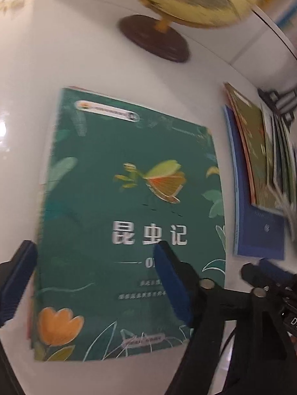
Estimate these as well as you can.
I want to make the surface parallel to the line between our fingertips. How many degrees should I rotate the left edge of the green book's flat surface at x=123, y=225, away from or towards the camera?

Turn it away from the camera by 11 degrees

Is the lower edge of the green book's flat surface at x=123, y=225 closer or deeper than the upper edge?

Closer

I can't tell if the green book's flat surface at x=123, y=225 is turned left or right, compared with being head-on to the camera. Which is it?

Right

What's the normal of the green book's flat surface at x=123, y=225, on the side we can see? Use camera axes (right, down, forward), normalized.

(0.46, -0.27, -0.85)

